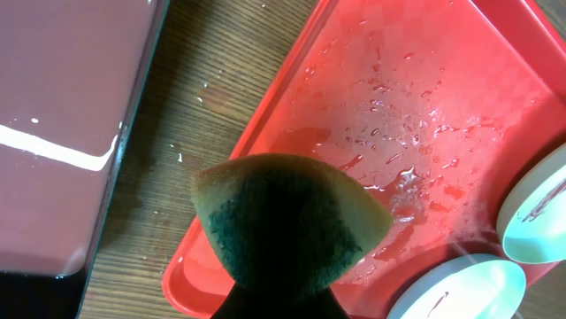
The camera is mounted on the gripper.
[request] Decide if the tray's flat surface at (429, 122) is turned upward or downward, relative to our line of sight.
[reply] down
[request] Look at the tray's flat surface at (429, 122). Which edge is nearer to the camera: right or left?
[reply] left
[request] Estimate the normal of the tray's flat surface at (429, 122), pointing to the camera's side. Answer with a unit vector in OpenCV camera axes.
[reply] (0.22, 0.49, -0.84)
